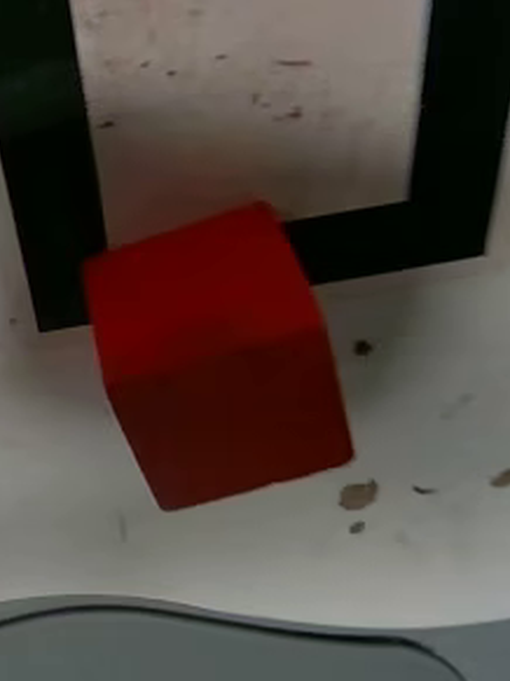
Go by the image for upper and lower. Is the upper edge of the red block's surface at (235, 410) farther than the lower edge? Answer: no
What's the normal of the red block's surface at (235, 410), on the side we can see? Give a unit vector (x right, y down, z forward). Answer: x=0.25, y=0.62, z=-0.74
